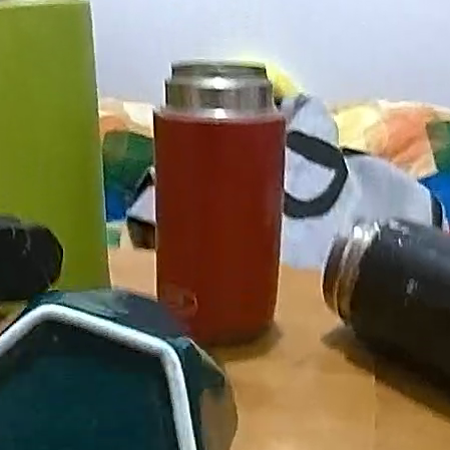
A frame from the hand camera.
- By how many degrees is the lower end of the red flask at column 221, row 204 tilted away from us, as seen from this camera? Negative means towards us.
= 14
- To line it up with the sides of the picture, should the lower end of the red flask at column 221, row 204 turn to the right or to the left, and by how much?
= Turn it 2 deg to the right.
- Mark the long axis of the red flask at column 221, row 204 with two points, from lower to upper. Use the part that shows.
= column 213, row 344 and column 224, row 63
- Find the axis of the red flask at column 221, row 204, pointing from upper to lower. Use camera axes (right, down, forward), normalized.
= [-0.05, 0.96, 0.26]
